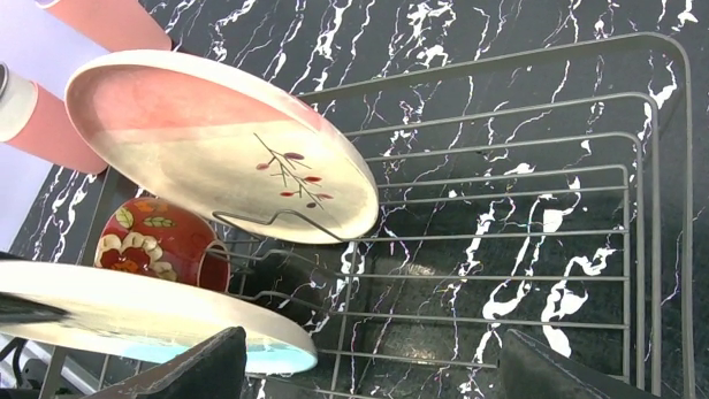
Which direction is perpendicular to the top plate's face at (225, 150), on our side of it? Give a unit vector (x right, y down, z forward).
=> (-0.25, 0.83, -0.49)
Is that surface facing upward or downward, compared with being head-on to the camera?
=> Down
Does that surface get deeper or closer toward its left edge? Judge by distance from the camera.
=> Deeper
